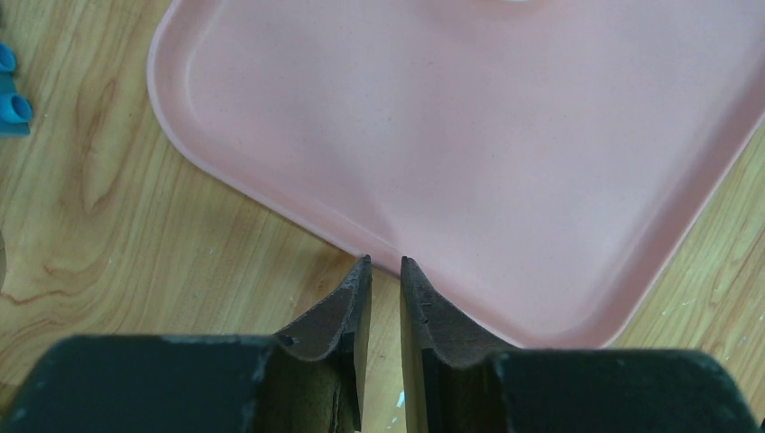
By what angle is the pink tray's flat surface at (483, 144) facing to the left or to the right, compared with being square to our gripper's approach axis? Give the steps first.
Normal (right, down, forward): [0.16, 0.14, -0.98]
Fingers: [0.01, -0.77, 0.64]
Result: Right by 13°.
